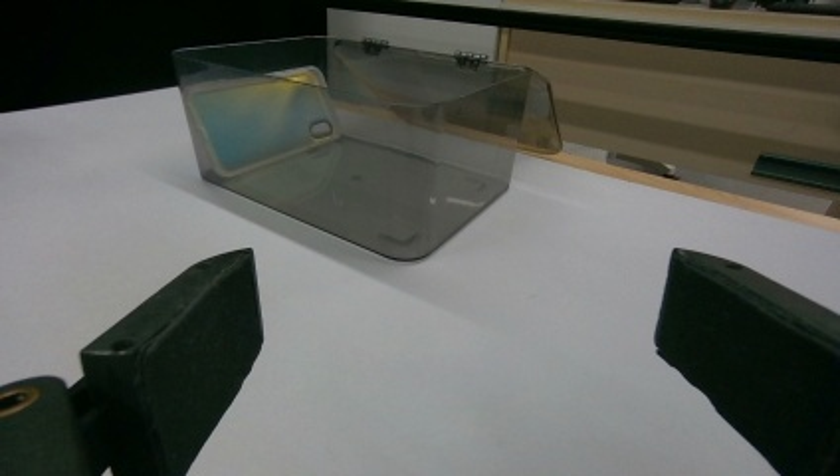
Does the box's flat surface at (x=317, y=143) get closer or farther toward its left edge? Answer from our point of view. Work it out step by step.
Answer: Normal (right, down, forward): [-0.54, 0.43, -0.73]
Result: farther
